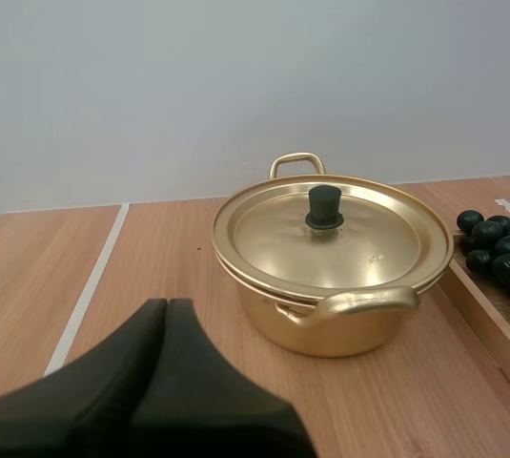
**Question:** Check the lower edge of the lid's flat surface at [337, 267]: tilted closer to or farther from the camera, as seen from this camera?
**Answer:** Closer to the camera

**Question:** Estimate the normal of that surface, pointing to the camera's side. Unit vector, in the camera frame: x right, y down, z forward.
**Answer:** x=-0.02, y=-0.85, z=-0.52

